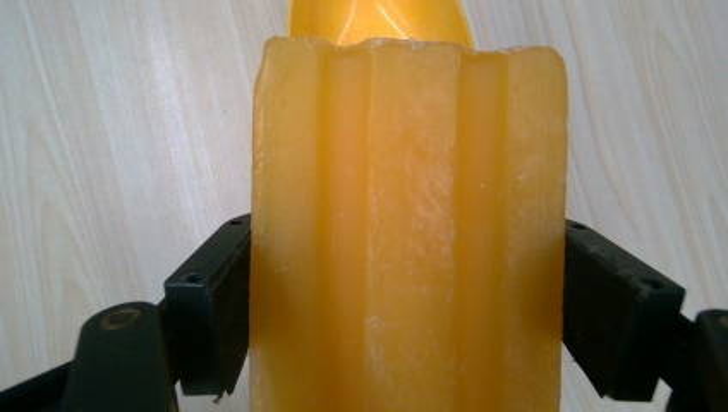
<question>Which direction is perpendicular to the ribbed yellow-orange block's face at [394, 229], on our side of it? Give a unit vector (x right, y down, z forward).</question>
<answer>x=0.00, y=0.00, z=-1.00</answer>
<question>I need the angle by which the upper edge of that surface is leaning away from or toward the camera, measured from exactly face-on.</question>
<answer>toward by 4 degrees</answer>
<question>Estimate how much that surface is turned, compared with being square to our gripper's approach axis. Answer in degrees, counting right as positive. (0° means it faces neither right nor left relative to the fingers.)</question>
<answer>-1</answer>
